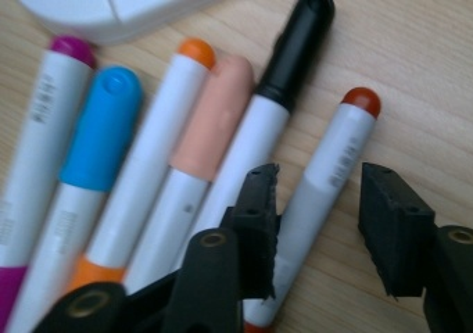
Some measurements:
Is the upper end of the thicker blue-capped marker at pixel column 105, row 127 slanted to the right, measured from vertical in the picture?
yes
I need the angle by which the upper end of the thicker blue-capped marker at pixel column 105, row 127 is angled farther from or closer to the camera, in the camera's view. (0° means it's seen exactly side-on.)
farther by 1 deg
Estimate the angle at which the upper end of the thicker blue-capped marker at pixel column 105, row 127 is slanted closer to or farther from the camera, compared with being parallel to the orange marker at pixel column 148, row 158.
farther by 3 deg
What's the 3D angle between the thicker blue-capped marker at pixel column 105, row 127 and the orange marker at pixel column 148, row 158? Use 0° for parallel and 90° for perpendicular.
6 deg
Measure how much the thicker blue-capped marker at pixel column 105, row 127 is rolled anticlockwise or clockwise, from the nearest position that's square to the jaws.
clockwise by 18 deg
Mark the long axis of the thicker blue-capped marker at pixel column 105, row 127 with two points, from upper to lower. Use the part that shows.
column 125, row 68 and column 83, row 187
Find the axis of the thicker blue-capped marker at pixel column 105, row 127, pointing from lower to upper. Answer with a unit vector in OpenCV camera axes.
[0.29, -0.96, 0.02]
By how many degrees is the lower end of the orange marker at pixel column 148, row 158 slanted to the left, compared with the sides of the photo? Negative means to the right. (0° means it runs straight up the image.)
24
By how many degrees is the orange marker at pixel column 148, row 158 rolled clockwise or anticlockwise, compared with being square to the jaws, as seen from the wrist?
clockwise by 24 deg
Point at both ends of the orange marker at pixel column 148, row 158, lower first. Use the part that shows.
column 89, row 291 and column 201, row 40
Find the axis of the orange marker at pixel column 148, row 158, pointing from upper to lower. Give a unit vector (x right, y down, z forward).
[-0.38, 0.92, 0.00]
